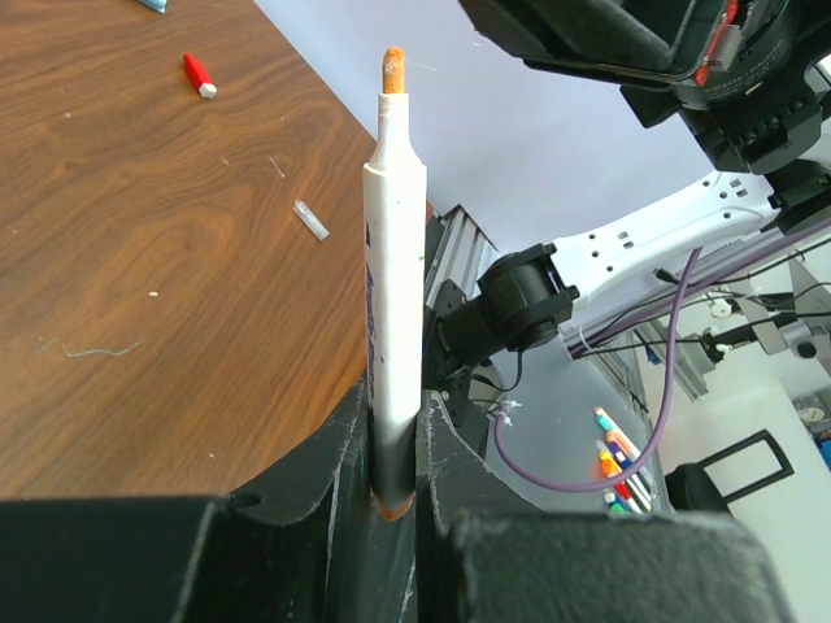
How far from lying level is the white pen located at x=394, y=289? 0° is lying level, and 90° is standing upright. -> 43 degrees
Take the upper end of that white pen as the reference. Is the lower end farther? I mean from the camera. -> Yep
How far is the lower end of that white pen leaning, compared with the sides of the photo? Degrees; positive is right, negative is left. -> 0
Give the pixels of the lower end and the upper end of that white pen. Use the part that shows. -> x=393, y=519 and x=396, y=48
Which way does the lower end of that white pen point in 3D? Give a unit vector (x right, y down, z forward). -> [-0.03, 0.88, 0.47]
